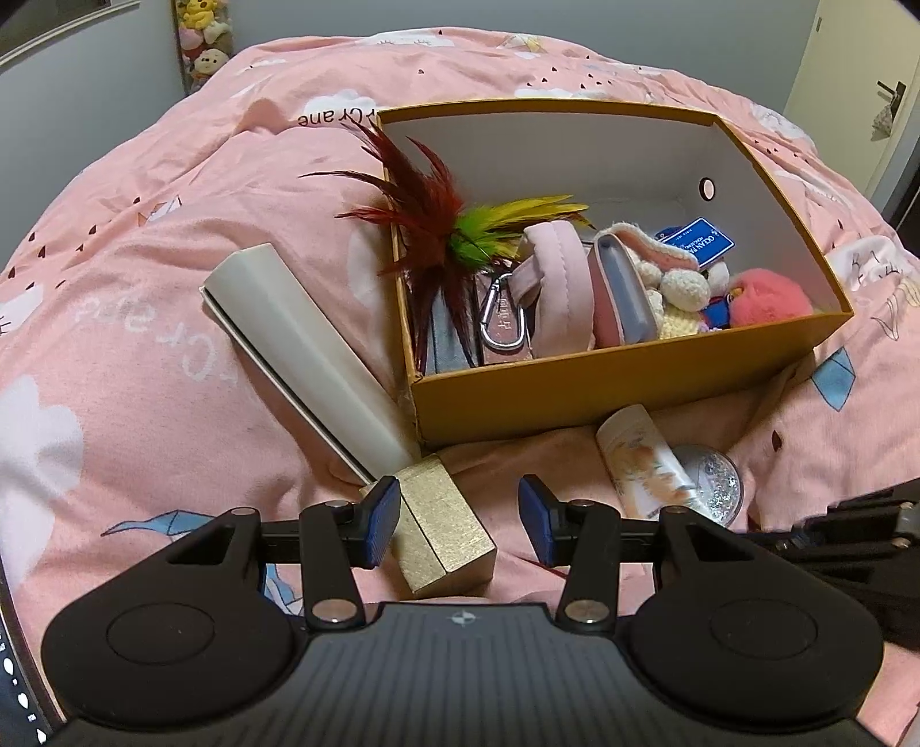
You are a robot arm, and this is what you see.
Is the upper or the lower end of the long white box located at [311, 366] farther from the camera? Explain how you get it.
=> Ends: lower [402, 471]; upper [227, 257]
Axis, upper to lower (right, down, forward): x=0.53, y=0.75, z=0.39
Result: Lower.
